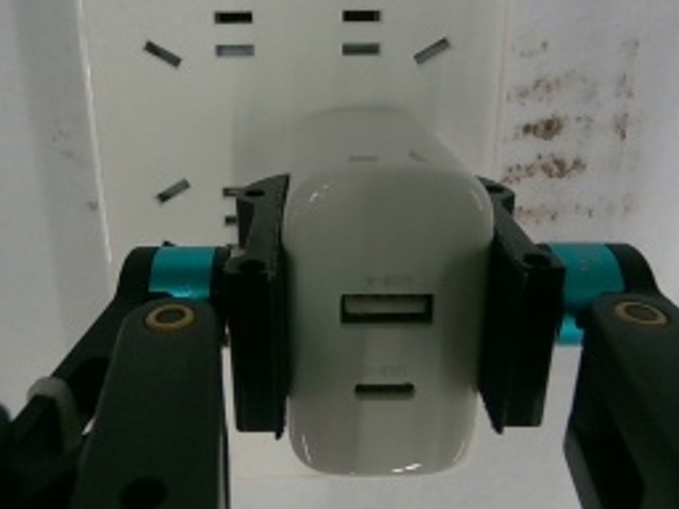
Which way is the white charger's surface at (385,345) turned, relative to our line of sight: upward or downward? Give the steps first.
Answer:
Normal (right, down, forward): [0.06, 0.40, -0.91]
Result: down
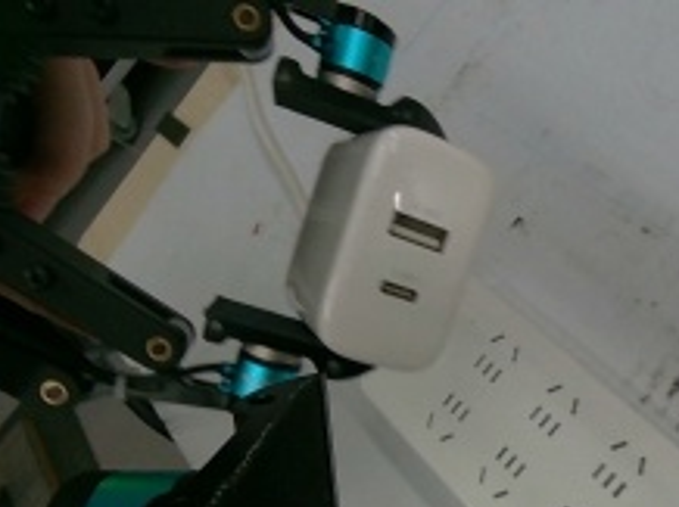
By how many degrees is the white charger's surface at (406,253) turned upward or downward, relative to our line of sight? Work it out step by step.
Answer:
Normal (right, down, forward): [0.05, 0.12, -0.99]
Result: down by 7°
